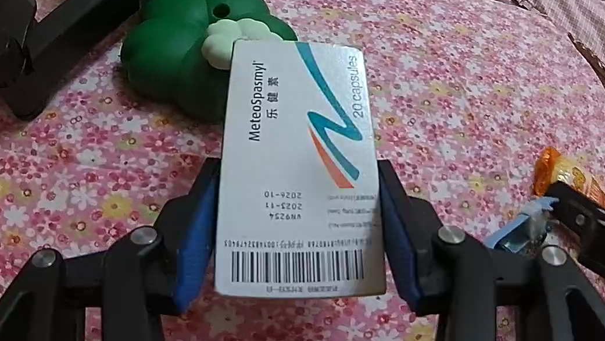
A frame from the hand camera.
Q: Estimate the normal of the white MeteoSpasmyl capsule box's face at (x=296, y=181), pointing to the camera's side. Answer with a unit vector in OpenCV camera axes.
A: (0.13, -0.32, -0.94)
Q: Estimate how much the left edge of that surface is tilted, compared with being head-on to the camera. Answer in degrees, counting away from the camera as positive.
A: -7
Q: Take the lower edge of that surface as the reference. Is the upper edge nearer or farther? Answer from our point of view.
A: Farther
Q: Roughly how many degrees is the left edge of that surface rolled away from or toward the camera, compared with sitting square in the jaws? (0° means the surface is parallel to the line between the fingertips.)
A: 7 degrees toward
